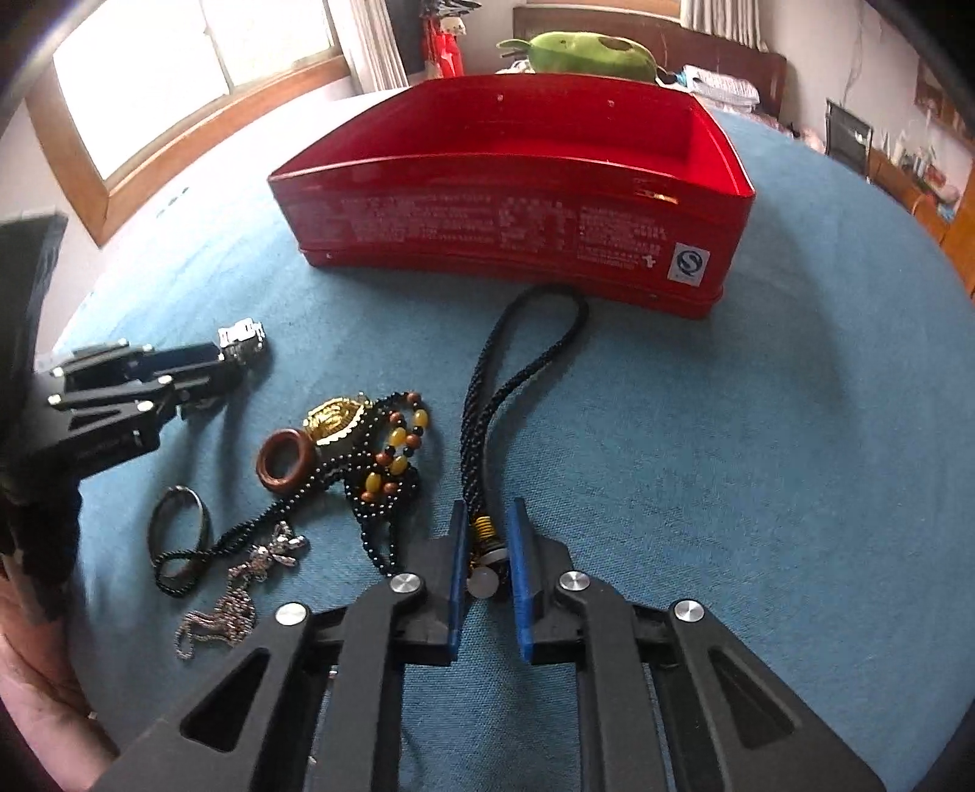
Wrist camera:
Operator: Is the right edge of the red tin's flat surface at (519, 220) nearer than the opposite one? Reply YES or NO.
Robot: YES
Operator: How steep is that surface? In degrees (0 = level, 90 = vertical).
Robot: 88 degrees
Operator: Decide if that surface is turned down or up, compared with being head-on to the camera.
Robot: down
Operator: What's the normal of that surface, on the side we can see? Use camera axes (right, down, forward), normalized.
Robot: (-0.32, 0.81, -0.50)
